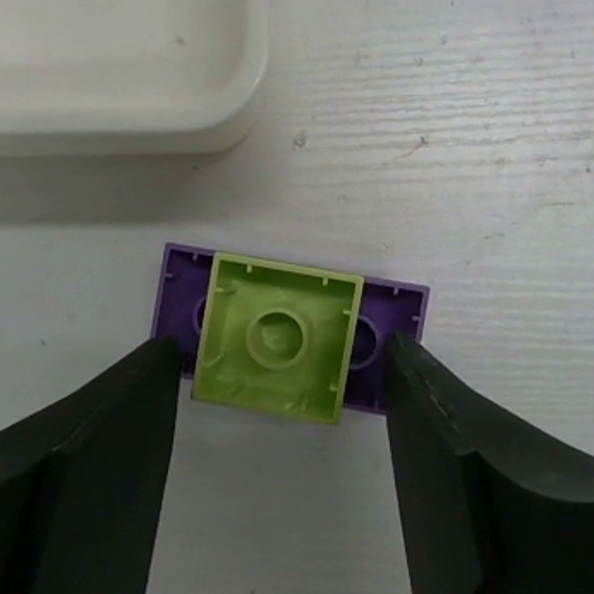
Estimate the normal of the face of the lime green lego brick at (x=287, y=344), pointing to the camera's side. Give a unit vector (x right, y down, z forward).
[-0.09, 0.04, -0.99]
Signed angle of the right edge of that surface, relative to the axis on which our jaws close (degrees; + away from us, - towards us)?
-4
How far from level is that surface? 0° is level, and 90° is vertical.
2°
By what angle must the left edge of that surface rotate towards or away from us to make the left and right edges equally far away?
turn it 6° towards us
